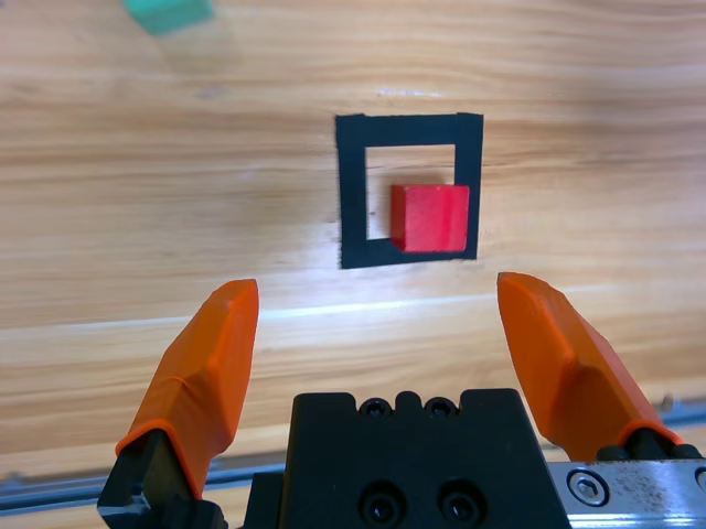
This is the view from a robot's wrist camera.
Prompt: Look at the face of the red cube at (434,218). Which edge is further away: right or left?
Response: The right edge

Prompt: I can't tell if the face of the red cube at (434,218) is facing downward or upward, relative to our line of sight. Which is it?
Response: Downward

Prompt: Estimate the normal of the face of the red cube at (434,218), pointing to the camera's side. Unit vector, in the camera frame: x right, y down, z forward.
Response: (0.16, 0.28, -0.95)

